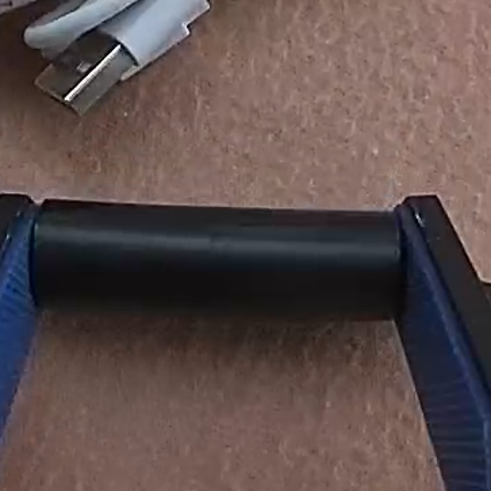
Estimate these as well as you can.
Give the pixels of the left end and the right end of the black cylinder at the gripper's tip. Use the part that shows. (30, 249) and (403, 266)
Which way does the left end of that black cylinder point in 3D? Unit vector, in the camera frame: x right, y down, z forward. (-1.00, -0.04, -0.05)
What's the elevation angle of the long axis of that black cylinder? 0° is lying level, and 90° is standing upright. 3 degrees
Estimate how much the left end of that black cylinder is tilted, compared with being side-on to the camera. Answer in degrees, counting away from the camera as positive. -1
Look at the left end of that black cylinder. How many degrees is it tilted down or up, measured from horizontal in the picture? up by 3 degrees
